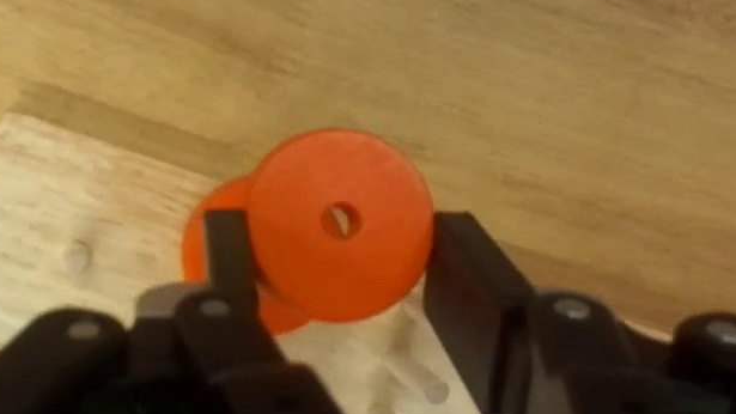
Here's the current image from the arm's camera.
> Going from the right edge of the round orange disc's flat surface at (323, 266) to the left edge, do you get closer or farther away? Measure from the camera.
closer
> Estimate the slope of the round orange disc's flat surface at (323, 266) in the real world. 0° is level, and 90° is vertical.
11 degrees
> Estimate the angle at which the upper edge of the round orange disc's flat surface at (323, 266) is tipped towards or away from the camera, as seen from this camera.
away by 2 degrees
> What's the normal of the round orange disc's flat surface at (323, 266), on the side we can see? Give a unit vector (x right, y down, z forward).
x=0.19, y=-0.10, z=-0.98
